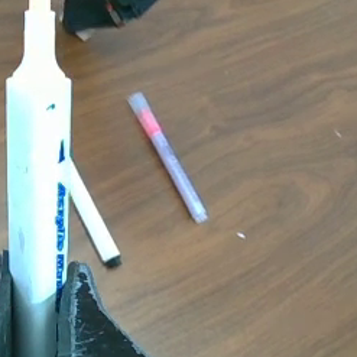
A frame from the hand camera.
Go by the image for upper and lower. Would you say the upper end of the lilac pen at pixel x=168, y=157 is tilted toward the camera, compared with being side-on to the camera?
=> no
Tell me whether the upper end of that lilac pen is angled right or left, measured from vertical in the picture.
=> left
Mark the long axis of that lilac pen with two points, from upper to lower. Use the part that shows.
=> x=133, y=94 and x=203, y=221
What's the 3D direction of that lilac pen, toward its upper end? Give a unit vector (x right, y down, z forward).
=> x=-0.46, y=-0.86, z=0.21
